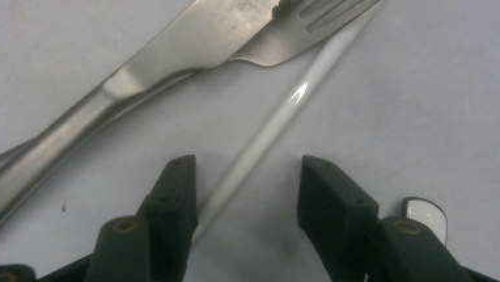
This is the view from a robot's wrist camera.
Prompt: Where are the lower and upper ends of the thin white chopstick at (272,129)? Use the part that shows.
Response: (189,236) and (371,1)

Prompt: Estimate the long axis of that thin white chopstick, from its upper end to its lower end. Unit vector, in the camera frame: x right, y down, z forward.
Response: x=-0.61, y=0.79, z=-0.07

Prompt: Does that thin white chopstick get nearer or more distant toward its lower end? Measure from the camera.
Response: Nearer

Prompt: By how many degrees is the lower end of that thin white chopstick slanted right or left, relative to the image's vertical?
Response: Left by 38°

